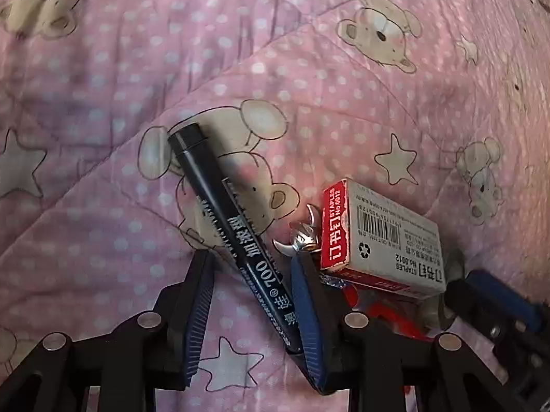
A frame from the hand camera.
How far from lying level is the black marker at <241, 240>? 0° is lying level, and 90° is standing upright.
4 degrees

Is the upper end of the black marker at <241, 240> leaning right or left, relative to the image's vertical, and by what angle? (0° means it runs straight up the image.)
left by 30 degrees

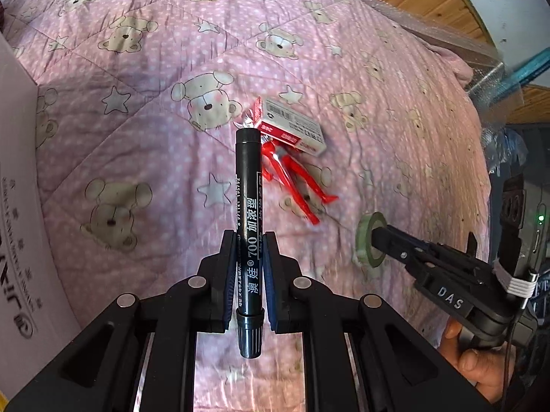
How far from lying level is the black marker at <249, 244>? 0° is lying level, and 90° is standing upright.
2 degrees

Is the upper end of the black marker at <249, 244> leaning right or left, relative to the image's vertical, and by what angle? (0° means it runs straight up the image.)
left by 1 degree

